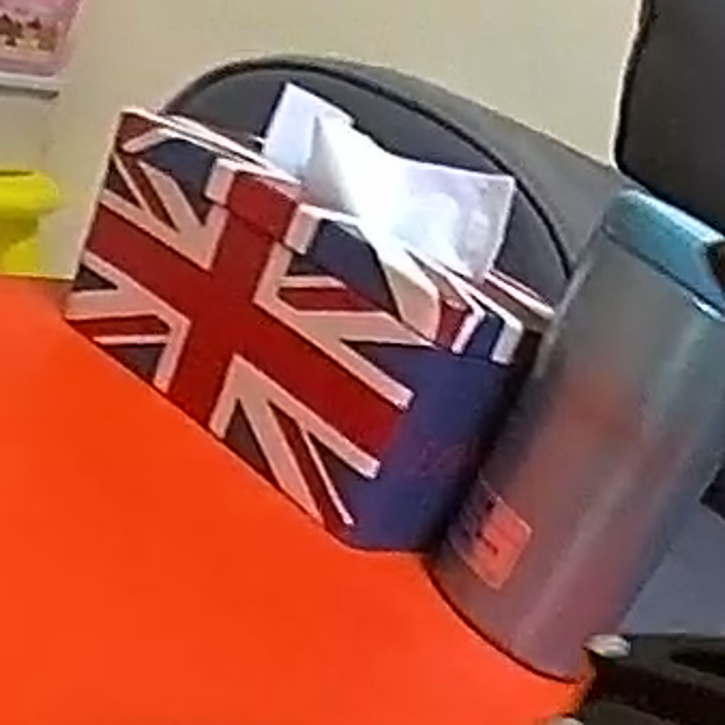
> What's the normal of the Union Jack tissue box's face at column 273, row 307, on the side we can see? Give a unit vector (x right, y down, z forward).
x=-0.61, y=-0.05, z=-0.79
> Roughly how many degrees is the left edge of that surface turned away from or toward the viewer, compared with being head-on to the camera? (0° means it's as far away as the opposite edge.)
41 degrees away from the viewer.
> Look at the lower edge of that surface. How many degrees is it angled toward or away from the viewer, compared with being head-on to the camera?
5 degrees toward the viewer.
